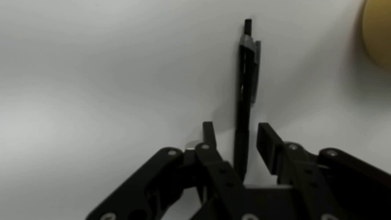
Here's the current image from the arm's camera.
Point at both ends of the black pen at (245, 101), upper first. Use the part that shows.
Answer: (252, 19) and (238, 179)
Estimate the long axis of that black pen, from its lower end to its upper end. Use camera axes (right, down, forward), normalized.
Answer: (0.00, -0.93, -0.37)
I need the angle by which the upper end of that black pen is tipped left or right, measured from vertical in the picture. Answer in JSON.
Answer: {"direction": "right", "degrees": 5}
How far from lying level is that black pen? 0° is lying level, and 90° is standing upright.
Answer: 1°.
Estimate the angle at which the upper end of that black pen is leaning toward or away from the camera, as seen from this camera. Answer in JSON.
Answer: {"direction": "toward", "degrees": 21}
